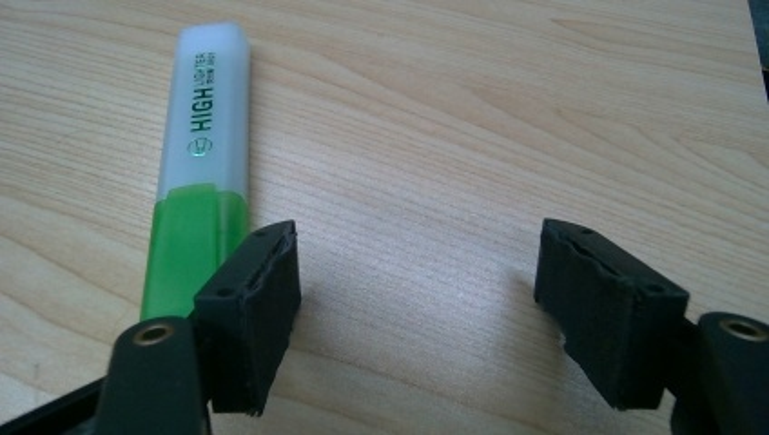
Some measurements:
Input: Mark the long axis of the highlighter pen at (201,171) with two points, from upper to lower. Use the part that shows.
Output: (221,19) and (182,319)
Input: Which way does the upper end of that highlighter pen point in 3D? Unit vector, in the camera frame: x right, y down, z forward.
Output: (-0.13, -0.85, 0.50)
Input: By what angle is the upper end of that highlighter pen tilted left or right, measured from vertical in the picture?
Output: 8 degrees right
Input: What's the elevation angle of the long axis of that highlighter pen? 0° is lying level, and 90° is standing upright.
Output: 1 degree
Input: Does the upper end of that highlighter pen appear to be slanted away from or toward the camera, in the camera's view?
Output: away from the camera
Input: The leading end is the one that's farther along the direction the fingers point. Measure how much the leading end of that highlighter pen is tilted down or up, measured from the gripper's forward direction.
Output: 41 degrees up
